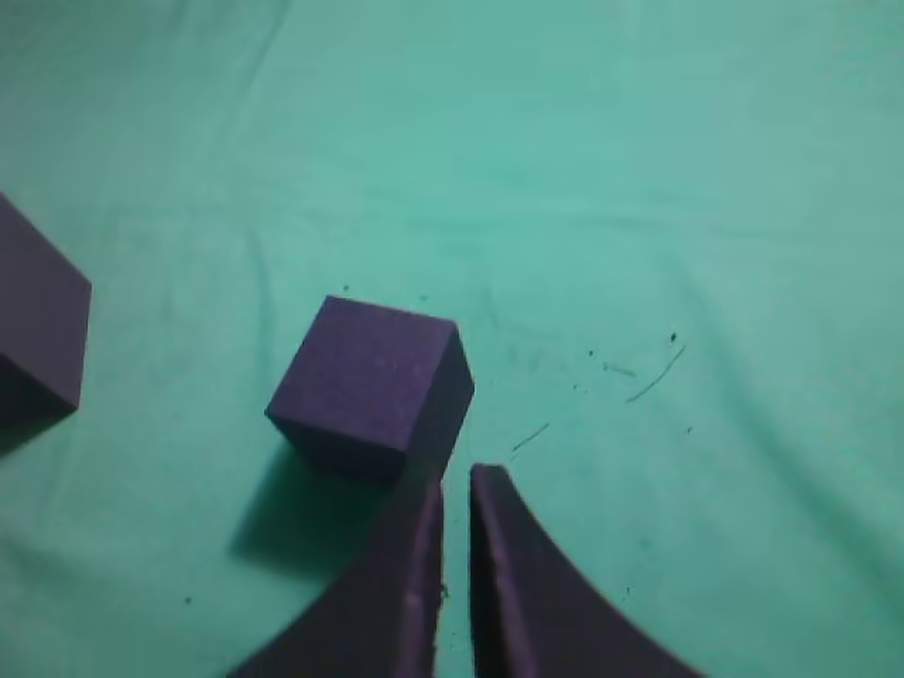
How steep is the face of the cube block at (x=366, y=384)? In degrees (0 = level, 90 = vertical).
1°
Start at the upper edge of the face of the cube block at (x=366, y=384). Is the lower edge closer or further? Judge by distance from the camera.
closer
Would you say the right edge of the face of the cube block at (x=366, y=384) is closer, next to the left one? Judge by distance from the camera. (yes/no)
yes
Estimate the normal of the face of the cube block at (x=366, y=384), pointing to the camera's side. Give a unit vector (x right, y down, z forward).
[-0.16, -0.55, -0.82]
